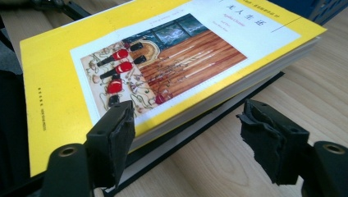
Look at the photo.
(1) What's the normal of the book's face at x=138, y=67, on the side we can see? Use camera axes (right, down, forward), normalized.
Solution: (-0.07, -0.52, -0.85)
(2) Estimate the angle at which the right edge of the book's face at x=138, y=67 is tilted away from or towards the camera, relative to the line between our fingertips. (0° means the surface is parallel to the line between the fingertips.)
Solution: towards by 4 degrees
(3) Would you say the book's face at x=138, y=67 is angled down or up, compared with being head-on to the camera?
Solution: up
